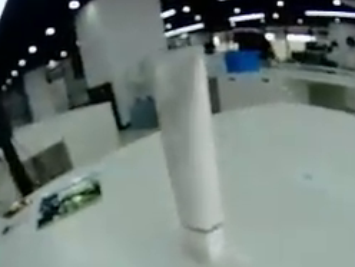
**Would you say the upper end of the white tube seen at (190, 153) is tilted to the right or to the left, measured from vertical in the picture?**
to the left

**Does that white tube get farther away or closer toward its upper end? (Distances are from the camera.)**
closer

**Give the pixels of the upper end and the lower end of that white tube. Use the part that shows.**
(174, 49) and (207, 260)

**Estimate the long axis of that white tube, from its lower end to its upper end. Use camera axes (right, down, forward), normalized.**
(-0.17, -0.96, -0.22)

